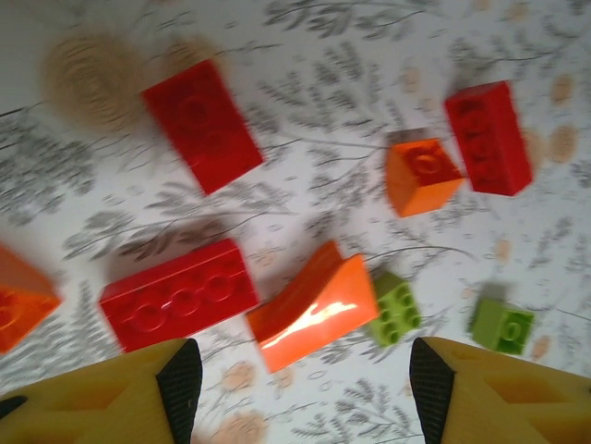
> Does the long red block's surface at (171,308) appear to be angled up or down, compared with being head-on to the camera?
down
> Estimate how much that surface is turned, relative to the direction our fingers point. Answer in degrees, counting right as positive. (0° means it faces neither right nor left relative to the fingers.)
22
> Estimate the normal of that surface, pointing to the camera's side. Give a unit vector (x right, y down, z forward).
(0.35, 0.17, -0.92)
